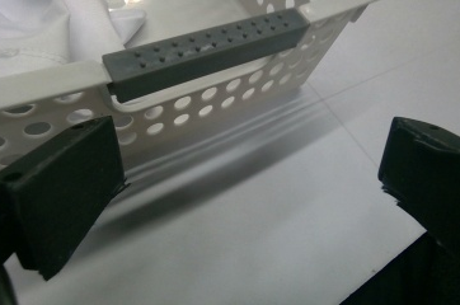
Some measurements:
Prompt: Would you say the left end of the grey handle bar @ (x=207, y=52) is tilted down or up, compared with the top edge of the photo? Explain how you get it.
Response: Ends: left (x=106, y=82); right (x=309, y=22)
Result: Down.

